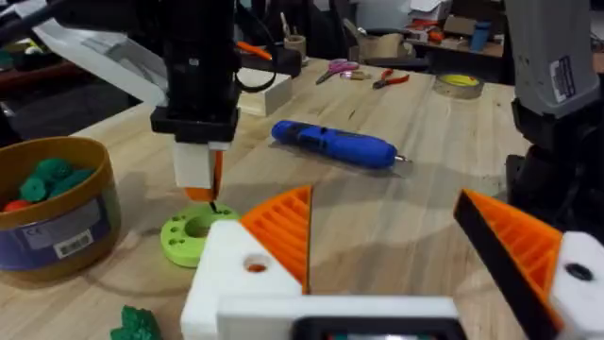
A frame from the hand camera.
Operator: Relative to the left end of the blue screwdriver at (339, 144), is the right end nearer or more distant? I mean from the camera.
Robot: nearer
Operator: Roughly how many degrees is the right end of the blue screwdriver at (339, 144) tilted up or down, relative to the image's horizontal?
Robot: 14° down
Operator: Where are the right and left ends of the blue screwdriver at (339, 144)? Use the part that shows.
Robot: (408, 161) and (272, 127)
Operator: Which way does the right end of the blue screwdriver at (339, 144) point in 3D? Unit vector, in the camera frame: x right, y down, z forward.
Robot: [0.87, 0.26, -0.42]
